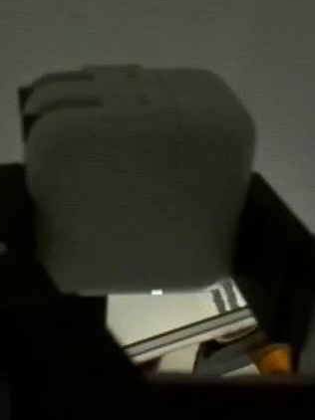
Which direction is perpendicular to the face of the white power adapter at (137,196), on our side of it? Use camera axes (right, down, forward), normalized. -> [0.21, 0.53, -0.82]
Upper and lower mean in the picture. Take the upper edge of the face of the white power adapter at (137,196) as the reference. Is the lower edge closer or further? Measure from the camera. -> Further.
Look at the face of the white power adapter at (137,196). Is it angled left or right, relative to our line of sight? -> Right.
